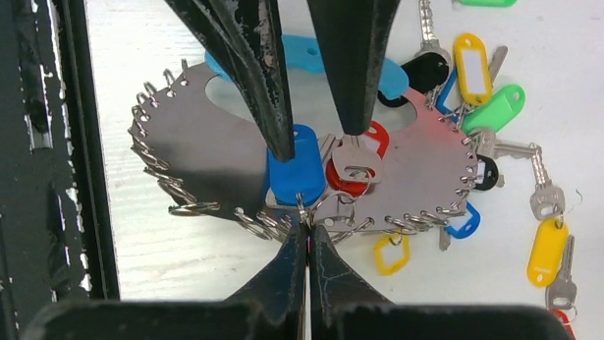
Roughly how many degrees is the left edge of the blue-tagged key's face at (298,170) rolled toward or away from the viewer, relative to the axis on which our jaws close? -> Toward the viewer by 3°
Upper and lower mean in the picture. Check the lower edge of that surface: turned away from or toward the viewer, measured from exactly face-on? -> Toward the viewer
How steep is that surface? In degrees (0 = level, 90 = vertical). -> 34°
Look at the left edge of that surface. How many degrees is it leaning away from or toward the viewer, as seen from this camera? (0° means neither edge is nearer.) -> Toward the viewer by 1°
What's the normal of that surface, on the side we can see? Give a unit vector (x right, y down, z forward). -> [0.03, -0.55, -0.84]
